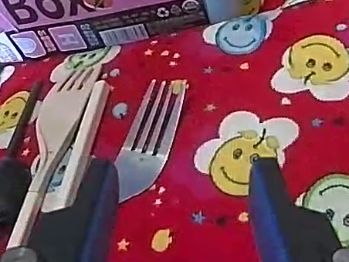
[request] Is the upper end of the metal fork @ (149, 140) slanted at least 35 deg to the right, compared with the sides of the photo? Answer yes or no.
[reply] No
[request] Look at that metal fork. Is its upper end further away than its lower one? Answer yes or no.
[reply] Yes
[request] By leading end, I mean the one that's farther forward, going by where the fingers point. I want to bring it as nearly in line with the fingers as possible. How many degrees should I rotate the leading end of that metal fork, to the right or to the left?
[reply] Turn it 19 deg to the left
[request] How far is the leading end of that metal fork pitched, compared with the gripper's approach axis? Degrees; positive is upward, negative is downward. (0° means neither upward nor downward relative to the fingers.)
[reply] 35
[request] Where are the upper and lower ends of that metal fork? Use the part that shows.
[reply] (173, 75) and (125, 204)
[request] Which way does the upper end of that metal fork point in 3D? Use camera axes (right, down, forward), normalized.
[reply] (0.28, -0.83, 0.49)
